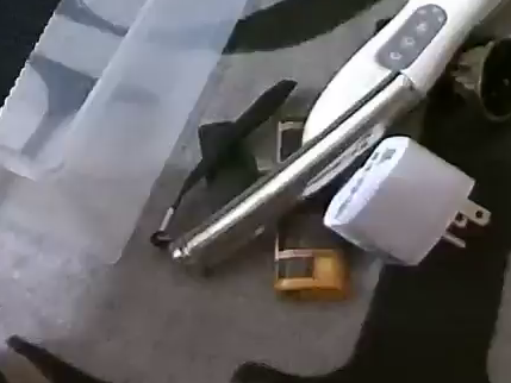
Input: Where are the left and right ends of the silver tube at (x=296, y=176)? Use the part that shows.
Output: (x=180, y=267) and (x=407, y=78)
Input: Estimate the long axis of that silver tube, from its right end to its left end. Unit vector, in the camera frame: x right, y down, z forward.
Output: (-0.74, 0.66, 0.11)
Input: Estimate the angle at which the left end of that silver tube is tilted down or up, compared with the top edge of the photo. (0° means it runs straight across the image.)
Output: Down by 40°.
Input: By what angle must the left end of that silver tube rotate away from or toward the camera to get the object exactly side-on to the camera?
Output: Turn it toward the camera by 3°.
